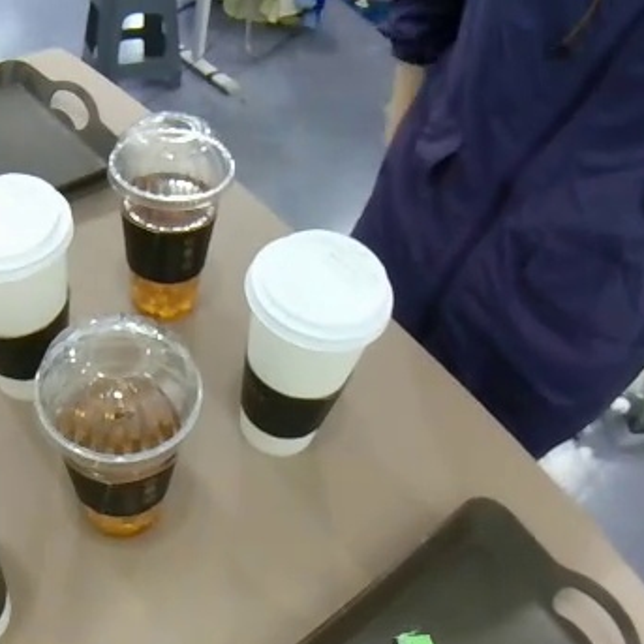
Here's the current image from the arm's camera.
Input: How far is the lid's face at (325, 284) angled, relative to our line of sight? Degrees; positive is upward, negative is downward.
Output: 40
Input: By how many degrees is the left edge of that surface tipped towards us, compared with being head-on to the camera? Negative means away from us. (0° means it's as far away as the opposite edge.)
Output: 13
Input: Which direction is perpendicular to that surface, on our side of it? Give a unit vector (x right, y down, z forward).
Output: (0.17, -0.59, -0.79)
